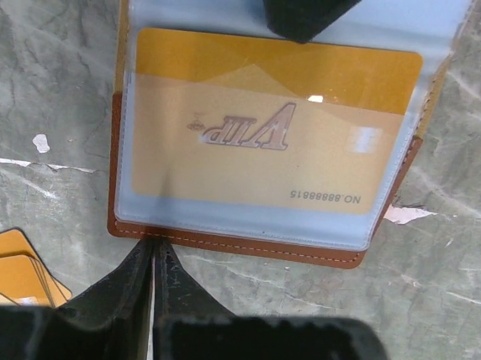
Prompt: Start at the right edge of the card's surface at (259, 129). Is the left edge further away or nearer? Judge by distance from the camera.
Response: nearer

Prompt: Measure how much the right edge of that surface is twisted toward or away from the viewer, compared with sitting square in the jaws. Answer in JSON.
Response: {"direction": "toward", "degrees": 2}

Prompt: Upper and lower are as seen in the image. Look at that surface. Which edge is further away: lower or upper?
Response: the lower edge

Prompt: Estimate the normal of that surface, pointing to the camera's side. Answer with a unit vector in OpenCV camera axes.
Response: (0.14, 0.38, -0.92)

